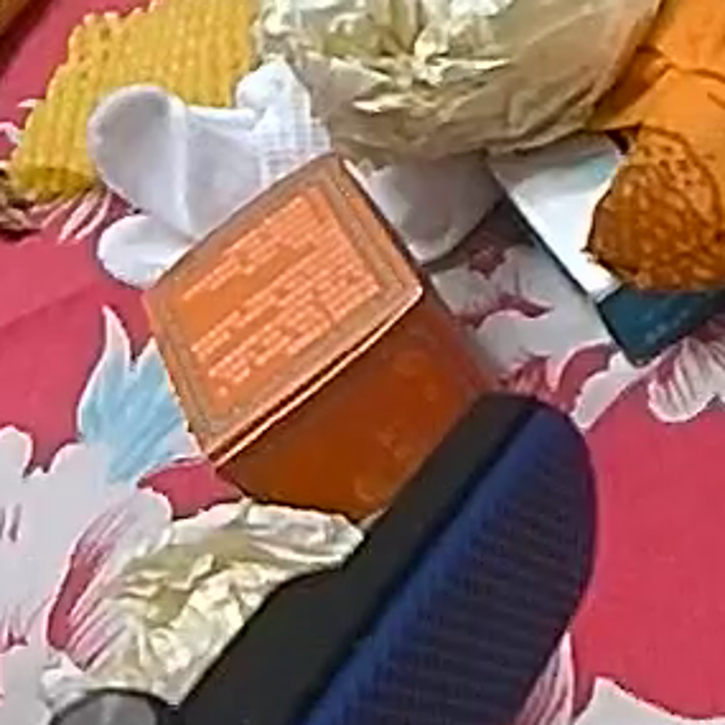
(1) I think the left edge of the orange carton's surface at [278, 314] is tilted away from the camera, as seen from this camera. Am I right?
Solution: Yes.
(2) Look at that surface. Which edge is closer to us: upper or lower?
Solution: The lower edge.
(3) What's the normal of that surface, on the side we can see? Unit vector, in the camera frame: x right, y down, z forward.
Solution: [-0.50, -0.60, -0.62]
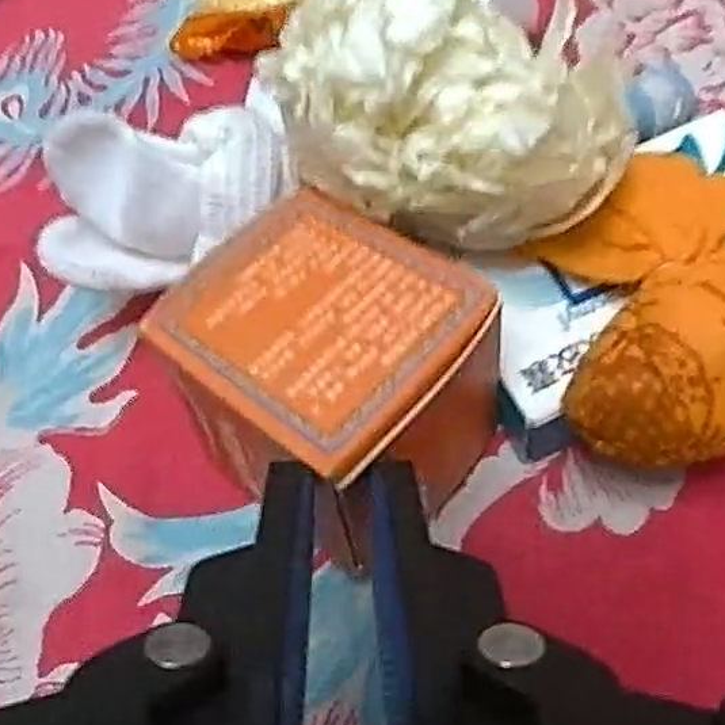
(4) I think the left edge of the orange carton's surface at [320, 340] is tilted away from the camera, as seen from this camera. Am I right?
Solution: Yes.
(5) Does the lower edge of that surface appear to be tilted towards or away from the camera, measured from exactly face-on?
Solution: Towards the camera.
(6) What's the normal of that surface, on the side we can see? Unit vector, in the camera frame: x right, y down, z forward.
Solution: [-0.14, -0.51, -0.85]
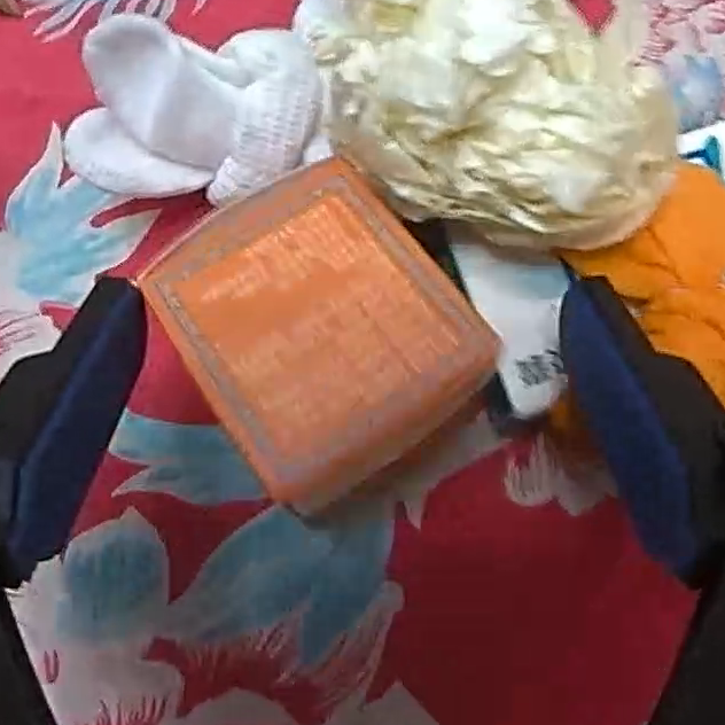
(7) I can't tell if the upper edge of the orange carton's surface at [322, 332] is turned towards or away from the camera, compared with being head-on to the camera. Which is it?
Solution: Away from the camera.
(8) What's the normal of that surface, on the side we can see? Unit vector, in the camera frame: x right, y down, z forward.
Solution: [-0.01, -0.29, -0.96]
